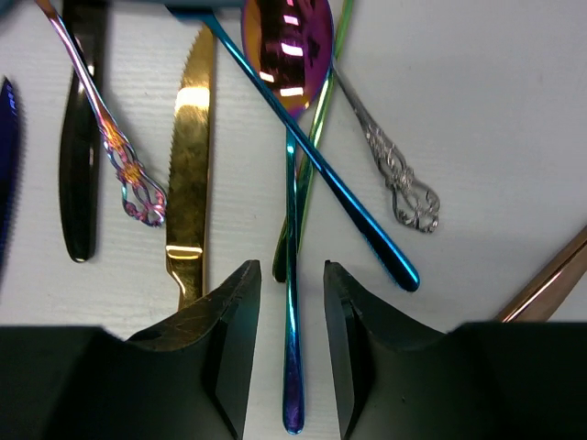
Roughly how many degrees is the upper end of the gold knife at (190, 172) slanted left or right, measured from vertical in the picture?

right by 3 degrees

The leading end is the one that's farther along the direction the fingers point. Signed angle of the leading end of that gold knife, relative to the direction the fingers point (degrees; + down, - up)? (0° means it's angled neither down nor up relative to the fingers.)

-47

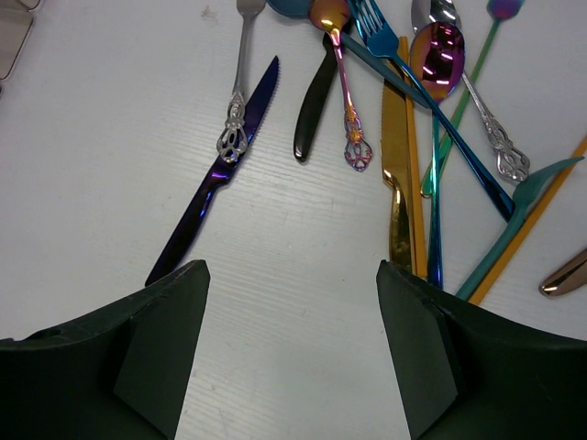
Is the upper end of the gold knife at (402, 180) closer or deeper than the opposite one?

deeper

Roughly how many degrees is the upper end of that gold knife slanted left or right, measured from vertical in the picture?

left by 5 degrees

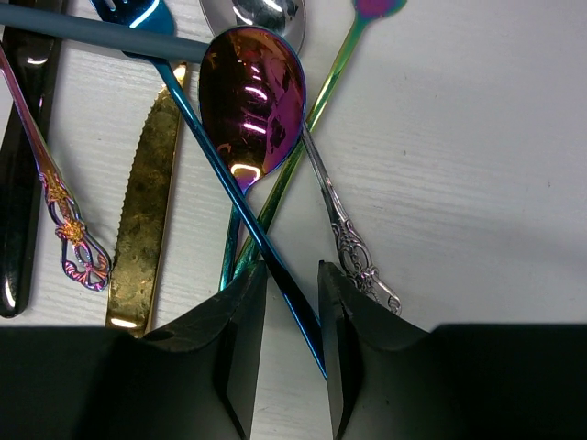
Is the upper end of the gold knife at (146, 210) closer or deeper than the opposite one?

closer

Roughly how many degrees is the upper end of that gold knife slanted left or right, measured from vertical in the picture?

right by 9 degrees

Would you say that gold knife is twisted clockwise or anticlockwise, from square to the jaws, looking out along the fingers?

clockwise

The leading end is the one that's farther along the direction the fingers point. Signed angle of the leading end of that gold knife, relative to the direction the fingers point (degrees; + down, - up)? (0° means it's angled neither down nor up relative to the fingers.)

-51

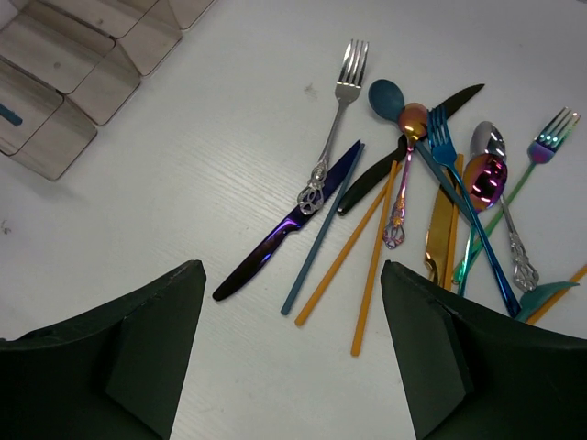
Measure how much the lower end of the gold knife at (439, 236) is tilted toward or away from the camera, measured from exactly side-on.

toward by 18 degrees

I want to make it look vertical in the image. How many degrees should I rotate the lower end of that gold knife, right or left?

turn it right by 7 degrees

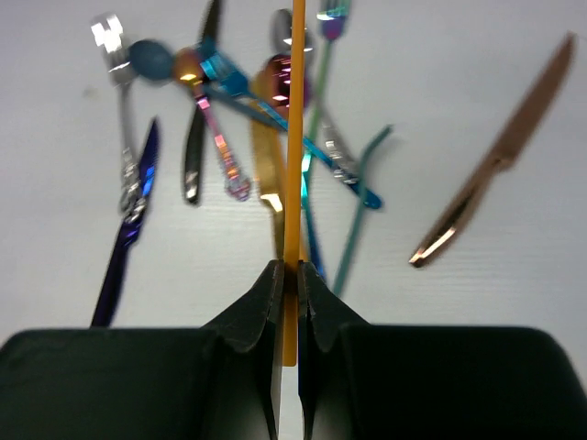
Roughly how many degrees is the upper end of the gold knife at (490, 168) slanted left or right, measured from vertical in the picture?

right by 36 degrees

